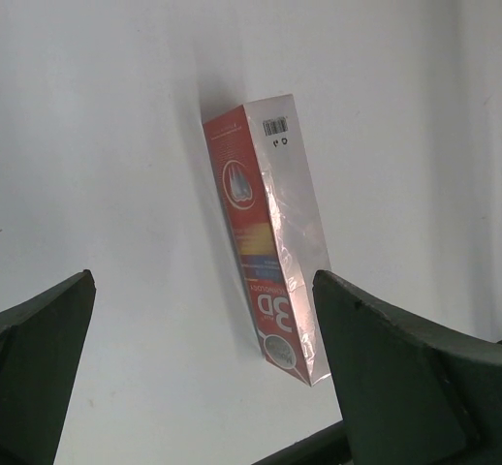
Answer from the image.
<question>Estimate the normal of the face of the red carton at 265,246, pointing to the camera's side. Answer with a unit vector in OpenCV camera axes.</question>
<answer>x=-0.77, y=0.32, z=-0.55</answer>
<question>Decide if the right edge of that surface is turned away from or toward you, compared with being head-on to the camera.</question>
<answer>Toward.</answer>
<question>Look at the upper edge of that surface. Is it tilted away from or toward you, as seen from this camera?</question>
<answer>Toward.</answer>
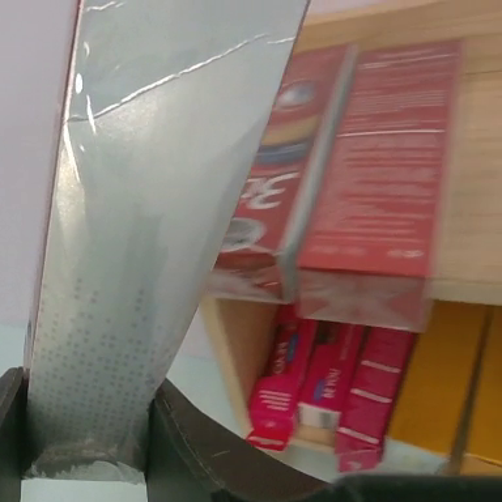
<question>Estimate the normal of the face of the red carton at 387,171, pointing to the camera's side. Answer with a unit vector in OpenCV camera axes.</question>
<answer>x=-0.15, y=-0.71, z=-0.69</answer>
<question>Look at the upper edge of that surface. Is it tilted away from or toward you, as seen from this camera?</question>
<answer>Away.</answer>
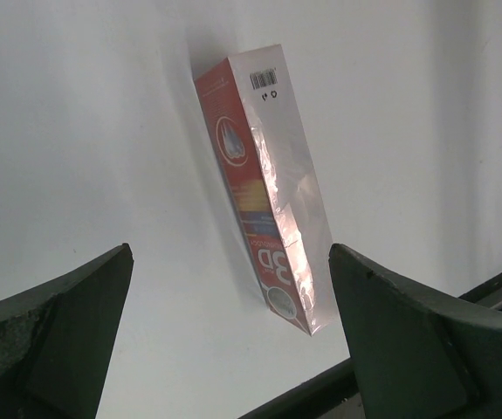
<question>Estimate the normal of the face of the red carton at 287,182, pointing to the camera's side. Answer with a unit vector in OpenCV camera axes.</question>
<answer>x=0.51, y=0.08, z=-0.86</answer>
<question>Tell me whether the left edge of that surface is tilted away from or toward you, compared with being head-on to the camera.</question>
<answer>Toward.</answer>
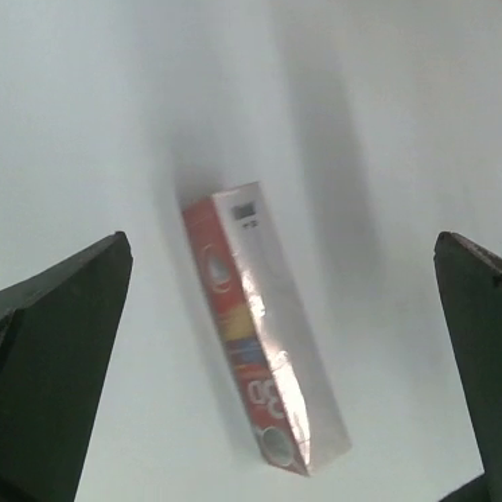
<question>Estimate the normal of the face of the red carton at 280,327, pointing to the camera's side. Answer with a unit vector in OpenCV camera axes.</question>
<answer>x=0.50, y=-0.16, z=-0.85</answer>
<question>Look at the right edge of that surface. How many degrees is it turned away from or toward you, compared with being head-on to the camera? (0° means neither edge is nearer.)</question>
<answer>Away by 33 deg.</answer>
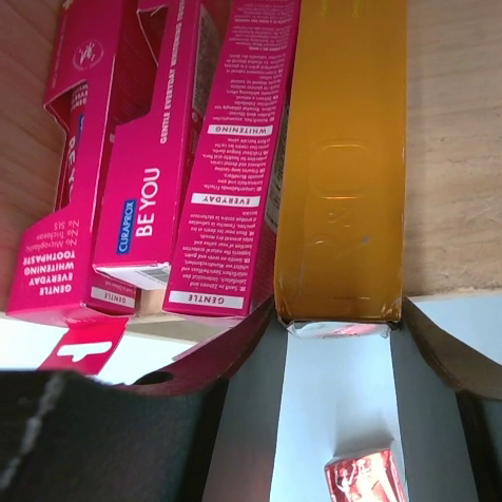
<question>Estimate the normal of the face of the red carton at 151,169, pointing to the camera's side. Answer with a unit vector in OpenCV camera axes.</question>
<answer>x=-0.37, y=-0.29, z=-0.88</answer>
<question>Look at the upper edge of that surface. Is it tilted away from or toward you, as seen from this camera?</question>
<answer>Away.</answer>
